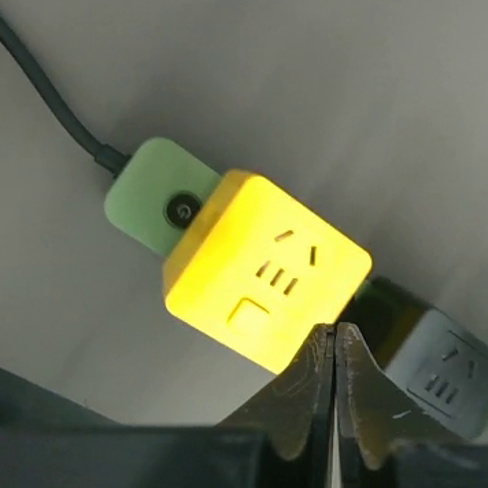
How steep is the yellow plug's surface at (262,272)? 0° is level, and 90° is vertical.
3°
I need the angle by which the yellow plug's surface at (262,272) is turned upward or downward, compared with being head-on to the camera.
downward by 10°
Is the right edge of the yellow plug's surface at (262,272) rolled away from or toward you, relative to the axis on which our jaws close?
away from me
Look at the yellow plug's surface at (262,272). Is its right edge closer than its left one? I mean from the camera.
no
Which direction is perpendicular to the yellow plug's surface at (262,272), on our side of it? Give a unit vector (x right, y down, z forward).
[0.17, 0.12, -0.98]
